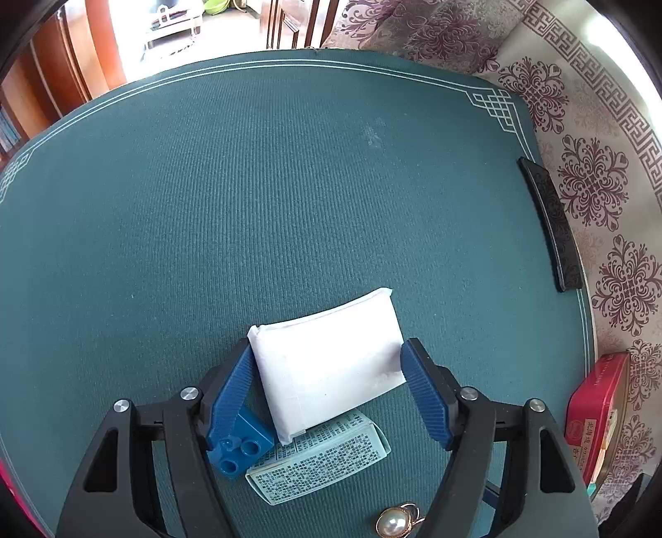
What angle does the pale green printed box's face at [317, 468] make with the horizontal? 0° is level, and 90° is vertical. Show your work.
Normal (right, down, forward): (0.24, -0.24, -0.94)
Up: (0.21, -0.26, -0.94)
Result: 2°
